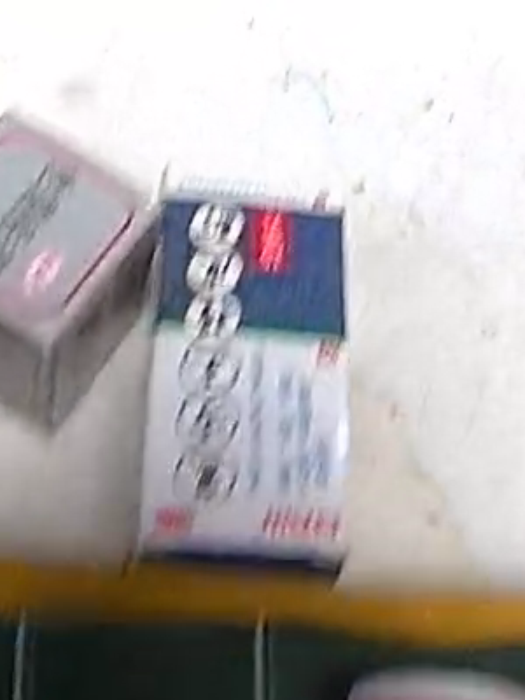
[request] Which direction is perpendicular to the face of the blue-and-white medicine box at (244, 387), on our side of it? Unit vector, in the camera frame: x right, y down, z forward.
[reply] (0.17, -0.48, -0.86)
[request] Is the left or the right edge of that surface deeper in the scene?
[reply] the right edge
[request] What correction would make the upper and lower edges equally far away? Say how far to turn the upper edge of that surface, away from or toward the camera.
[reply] turn it toward the camera by 27°
